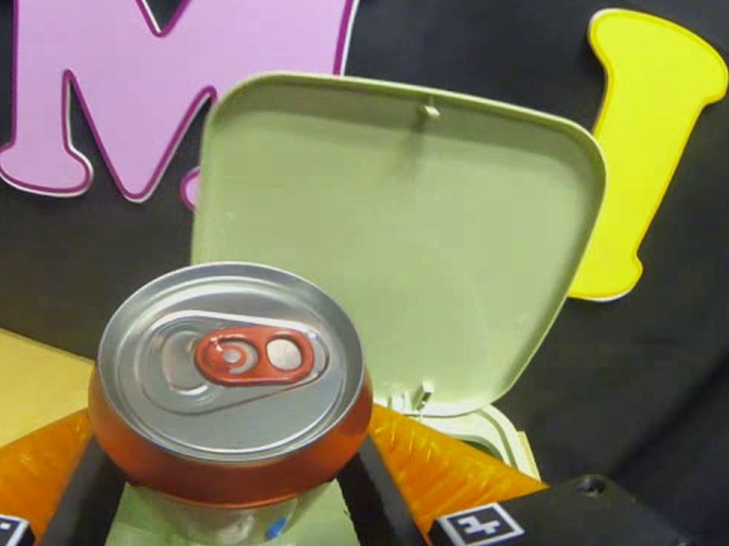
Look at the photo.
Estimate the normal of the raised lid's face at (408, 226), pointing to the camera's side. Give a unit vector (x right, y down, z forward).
[-0.01, 0.46, -0.89]
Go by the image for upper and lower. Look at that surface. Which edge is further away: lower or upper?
lower
